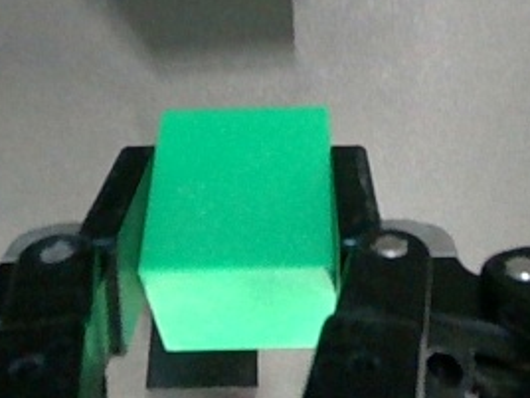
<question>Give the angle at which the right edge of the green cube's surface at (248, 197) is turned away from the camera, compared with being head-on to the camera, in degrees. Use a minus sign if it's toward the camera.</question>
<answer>-2</answer>
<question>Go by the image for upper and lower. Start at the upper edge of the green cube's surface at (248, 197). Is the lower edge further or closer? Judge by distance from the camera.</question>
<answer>closer</answer>
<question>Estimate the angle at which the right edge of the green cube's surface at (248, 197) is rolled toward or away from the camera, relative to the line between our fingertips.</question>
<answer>1 deg away from the camera</answer>
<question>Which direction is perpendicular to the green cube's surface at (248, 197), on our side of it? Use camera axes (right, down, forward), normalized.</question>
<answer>x=-0.02, y=-0.57, z=-0.82</answer>
